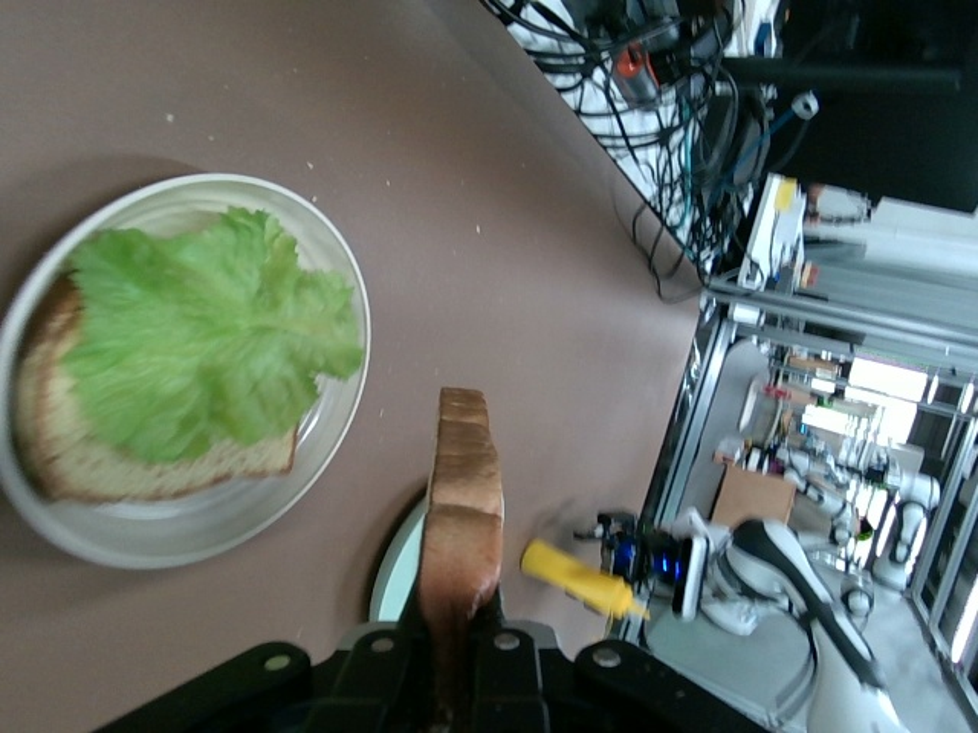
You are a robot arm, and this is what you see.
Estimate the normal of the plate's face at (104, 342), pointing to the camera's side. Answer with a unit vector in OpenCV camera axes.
(0.82, 0.33, -0.48)
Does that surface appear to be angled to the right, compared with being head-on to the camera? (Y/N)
Y
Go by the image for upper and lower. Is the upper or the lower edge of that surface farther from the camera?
The lower edge
